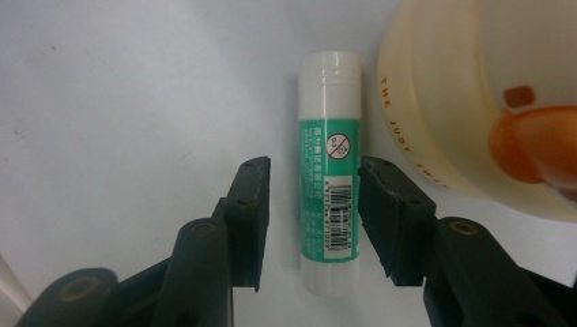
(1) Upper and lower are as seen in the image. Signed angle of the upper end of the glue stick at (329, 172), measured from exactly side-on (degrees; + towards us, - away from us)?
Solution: 8
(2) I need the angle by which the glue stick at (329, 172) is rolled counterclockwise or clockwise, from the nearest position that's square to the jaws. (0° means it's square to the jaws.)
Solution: Counterclockwise by 1°.
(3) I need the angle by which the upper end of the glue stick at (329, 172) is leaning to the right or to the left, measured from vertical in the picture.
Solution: 0°.
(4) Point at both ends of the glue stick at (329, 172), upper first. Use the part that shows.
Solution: (329, 52) and (329, 295)
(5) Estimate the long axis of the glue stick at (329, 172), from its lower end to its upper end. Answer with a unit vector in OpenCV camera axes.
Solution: x=-0.01, y=-1.00, z=-0.08
